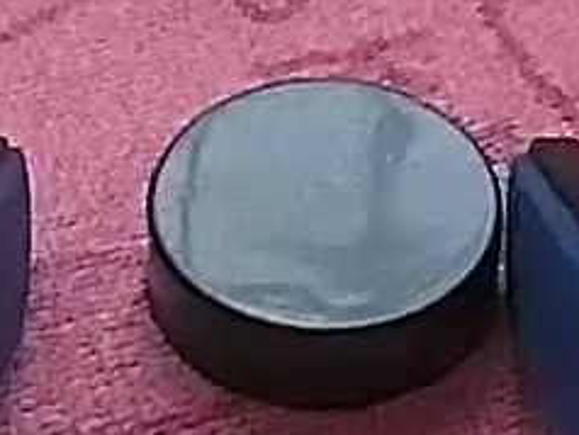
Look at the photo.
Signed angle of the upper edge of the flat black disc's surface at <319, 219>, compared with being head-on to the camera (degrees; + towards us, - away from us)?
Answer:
-34
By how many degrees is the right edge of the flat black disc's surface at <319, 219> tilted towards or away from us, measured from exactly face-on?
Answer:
towards by 2 degrees
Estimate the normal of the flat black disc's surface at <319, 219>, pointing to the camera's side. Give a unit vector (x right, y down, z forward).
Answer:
[-0.05, -0.56, -0.82]
